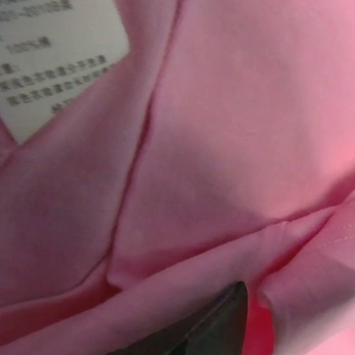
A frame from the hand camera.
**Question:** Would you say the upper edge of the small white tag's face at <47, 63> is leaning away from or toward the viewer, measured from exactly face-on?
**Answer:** Toward.

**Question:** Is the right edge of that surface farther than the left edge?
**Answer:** Yes.

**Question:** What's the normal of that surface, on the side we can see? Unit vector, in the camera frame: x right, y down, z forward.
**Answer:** x=0.41, y=0.43, z=-0.81

